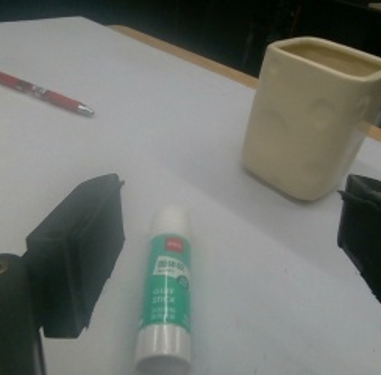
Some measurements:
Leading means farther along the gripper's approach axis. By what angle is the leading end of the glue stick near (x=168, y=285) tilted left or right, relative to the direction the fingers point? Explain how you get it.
Ends: upper (x=173, y=206); lower (x=161, y=374)
Axis, lower to upper (right, down, forward): [0.01, -0.66, 0.75]
Fingers: [0.03, -0.31, 0.95]
Result: Left by 1°.

